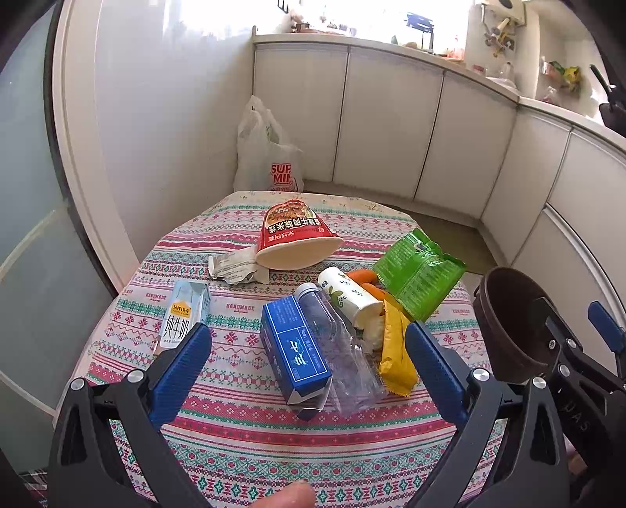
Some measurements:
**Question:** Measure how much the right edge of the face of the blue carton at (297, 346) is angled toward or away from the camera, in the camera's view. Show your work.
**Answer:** Normal (right, down, forward): (0.09, -0.76, -0.64)
Result: away by 2 deg

